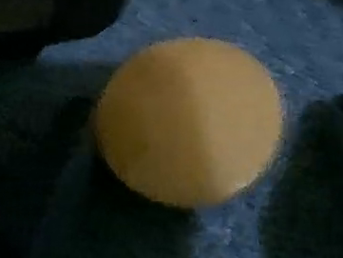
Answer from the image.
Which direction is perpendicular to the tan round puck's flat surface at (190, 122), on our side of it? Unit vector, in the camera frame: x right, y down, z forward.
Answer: (-0.17, -0.36, -0.92)
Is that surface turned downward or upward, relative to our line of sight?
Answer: up
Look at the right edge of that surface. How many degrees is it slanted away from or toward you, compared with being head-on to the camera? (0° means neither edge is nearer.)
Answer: toward by 9 degrees
